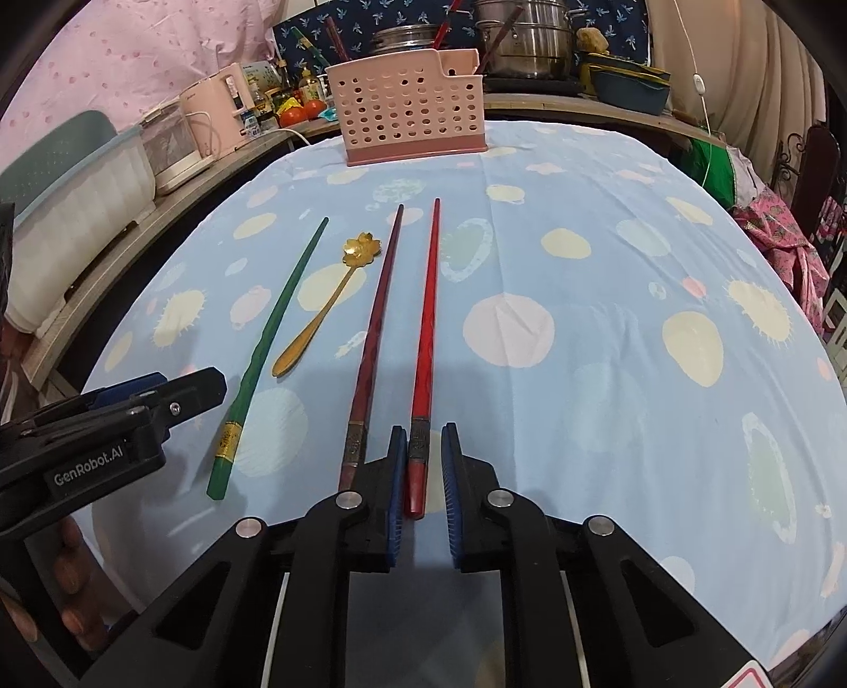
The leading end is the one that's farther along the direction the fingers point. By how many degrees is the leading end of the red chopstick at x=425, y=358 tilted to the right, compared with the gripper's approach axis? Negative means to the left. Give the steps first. Ends: upper x=437, y=198; lower x=413, y=518
Axis, lower to upper (right, down, forward): (0.06, -0.75, 0.66)
Fingers: (0.00, -0.22, 0.98)
Result: 4
